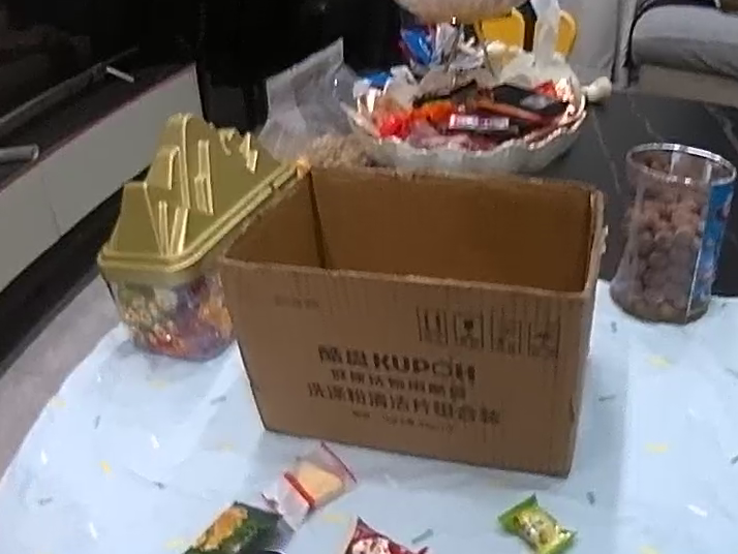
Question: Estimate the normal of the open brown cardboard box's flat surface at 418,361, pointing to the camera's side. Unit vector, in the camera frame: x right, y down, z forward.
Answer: (-0.35, 0.54, -0.76)

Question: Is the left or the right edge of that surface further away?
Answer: the left edge

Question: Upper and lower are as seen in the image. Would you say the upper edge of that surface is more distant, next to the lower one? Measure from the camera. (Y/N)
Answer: N

